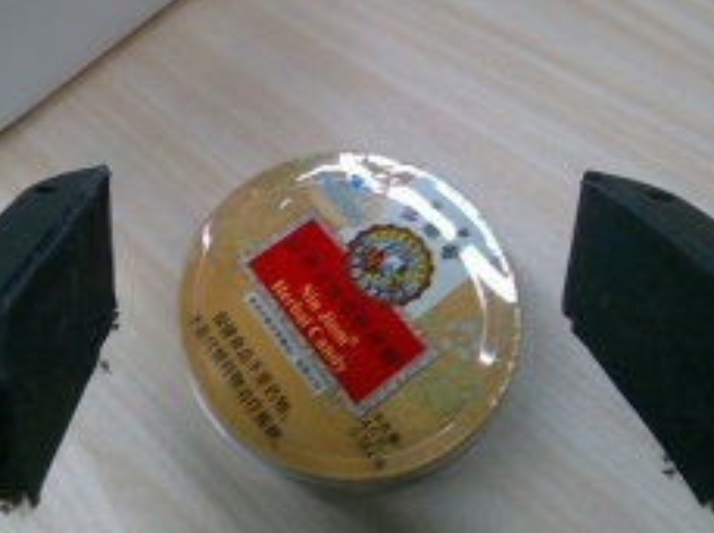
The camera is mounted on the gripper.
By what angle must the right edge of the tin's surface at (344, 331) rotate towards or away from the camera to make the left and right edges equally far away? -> Turn it towards the camera by 2 deg
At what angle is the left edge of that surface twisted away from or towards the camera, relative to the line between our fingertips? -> Away by 4 deg
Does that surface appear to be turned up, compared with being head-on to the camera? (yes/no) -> Yes
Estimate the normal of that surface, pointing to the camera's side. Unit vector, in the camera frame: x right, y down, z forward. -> [0.05, -0.39, -0.92]
